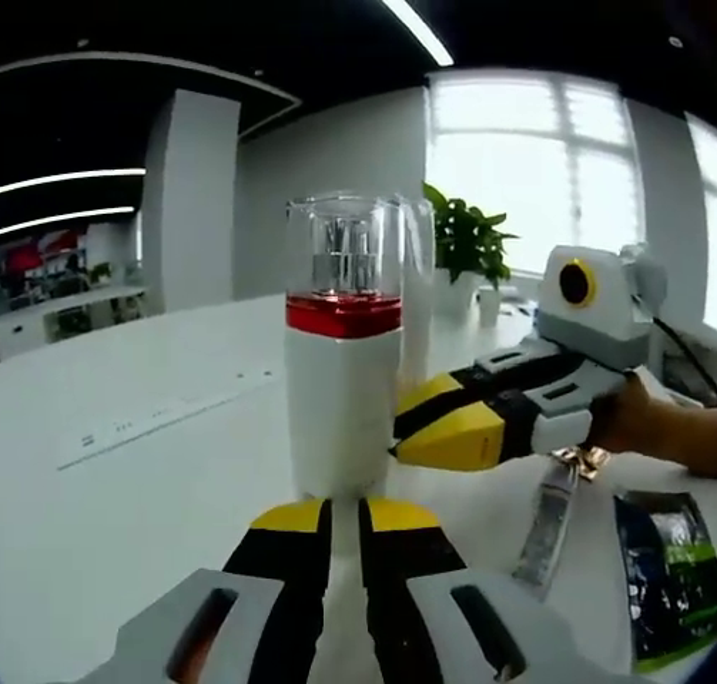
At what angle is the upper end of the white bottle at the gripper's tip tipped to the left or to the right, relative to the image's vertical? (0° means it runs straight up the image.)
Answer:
1 degree to the right.
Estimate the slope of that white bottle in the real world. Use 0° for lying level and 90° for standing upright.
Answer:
84 degrees.
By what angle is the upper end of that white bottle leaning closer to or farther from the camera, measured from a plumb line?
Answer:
6 degrees farther from the camera.
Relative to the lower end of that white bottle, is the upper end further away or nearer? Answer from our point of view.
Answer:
Nearer.
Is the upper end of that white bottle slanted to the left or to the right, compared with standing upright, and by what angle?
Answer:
1 degree to the left.
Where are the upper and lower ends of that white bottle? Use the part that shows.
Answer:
345,194 and 340,497
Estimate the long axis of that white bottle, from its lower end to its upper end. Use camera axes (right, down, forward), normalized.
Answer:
(0.02, -0.98, -0.18)
